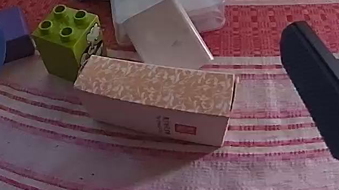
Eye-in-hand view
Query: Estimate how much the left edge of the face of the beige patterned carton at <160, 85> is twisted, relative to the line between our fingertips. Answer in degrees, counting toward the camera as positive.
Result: -8
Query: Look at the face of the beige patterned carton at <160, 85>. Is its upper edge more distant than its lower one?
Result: Yep
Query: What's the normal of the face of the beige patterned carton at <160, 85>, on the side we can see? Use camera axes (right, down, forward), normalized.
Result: (-0.06, -0.37, -0.93)
